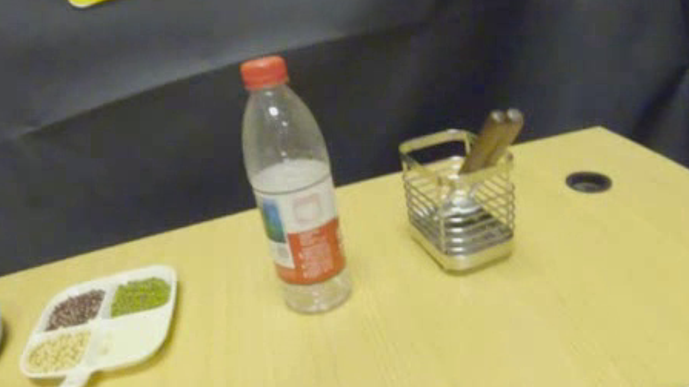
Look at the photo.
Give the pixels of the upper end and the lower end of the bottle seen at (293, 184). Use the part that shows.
(263, 57) and (319, 312)
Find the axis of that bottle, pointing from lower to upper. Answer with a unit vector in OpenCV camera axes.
x=-0.14, y=-0.94, z=-0.30
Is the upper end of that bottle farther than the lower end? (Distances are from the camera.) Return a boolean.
False
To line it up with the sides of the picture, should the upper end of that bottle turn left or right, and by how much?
Turn it 12° right
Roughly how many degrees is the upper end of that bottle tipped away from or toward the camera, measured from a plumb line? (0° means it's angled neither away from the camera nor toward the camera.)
8° away
